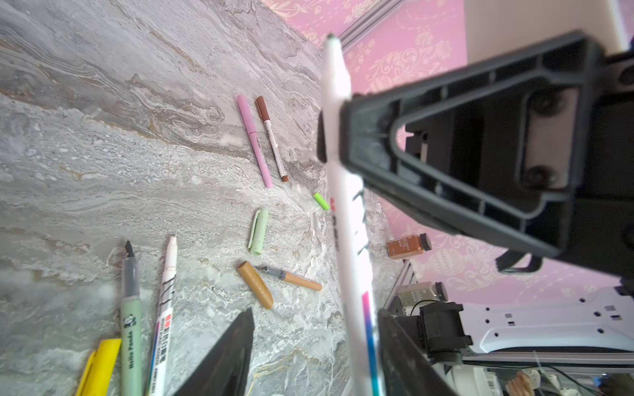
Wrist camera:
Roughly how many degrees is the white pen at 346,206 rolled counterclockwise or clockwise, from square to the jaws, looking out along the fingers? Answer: Counterclockwise by 9 degrees.
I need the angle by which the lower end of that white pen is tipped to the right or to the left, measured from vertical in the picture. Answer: To the right by 7 degrees.
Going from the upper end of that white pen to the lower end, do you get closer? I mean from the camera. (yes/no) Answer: No.
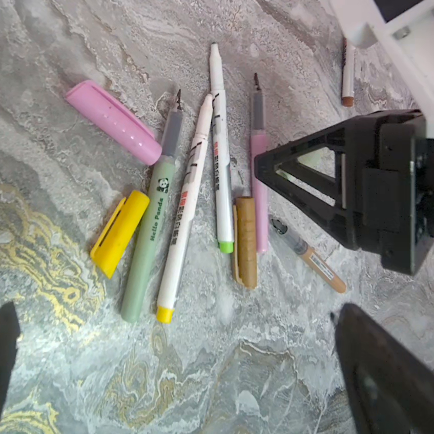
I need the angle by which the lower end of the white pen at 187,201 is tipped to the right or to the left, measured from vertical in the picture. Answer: To the left by 12 degrees.
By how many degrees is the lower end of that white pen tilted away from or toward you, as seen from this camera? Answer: Toward me by 6 degrees.
